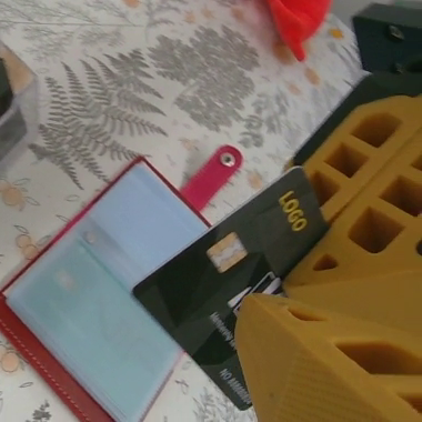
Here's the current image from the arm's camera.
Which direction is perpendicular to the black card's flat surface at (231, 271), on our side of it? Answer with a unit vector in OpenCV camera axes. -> (0.53, 0.47, -0.70)
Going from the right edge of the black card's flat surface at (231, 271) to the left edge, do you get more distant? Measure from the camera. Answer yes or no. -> No.
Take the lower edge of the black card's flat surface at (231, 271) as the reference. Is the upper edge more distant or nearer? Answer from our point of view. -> Nearer.
